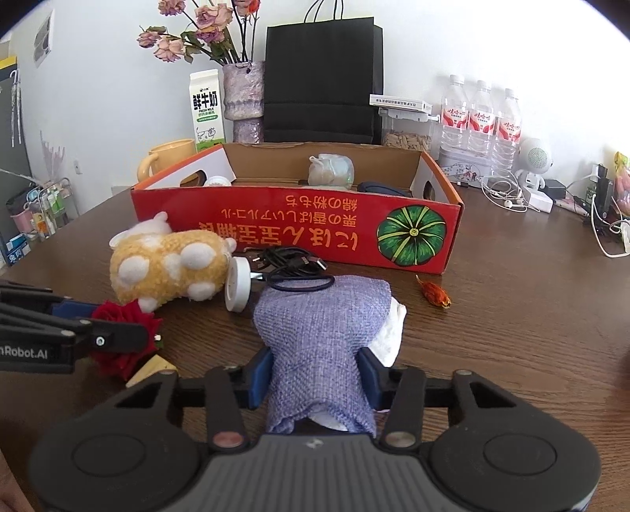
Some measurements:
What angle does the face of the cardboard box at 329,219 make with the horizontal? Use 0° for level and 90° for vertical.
88°
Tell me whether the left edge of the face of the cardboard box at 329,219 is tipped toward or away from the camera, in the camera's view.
away
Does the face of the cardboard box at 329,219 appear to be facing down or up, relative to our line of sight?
down
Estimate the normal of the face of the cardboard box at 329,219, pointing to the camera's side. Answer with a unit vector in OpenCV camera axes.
[-0.19, 0.55, -0.81]
